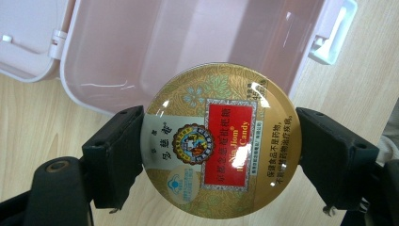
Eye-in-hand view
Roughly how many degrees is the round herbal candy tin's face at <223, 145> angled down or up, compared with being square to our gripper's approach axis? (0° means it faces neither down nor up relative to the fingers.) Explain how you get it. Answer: Normal (right, down, forward): [-0.05, 0.15, -0.99]
Fingers: [0.00, -0.30, 0.95]
Result: Up by 9°
